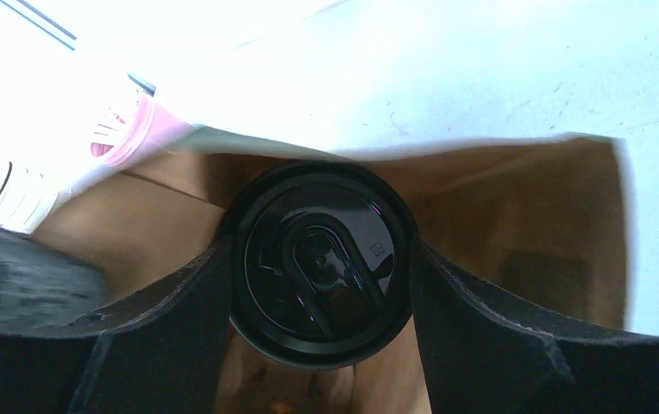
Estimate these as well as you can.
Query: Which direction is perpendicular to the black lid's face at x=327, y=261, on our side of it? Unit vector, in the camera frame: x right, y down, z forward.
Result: [0.09, -0.03, -1.00]
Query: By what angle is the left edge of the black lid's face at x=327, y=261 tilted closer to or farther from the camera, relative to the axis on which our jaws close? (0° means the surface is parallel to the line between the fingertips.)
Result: closer by 5°
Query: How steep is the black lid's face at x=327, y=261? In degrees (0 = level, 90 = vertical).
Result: 44°
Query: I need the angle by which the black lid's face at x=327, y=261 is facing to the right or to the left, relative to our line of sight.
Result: right by 5°
